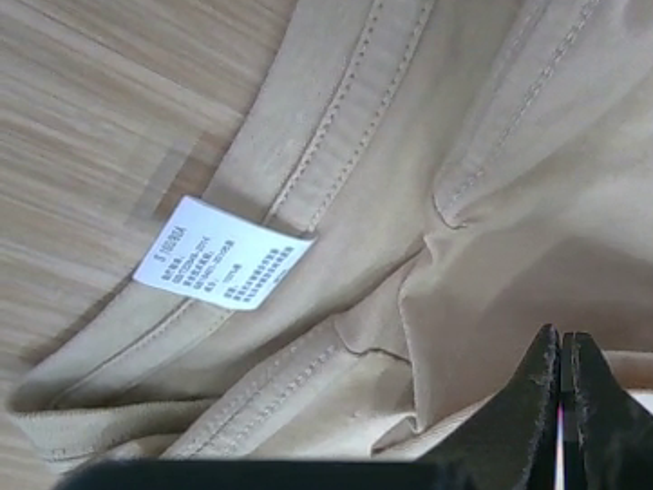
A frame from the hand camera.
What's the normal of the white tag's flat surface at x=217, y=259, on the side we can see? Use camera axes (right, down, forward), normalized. (0.01, 0.73, -0.69)
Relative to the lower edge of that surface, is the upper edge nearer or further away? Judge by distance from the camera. Nearer
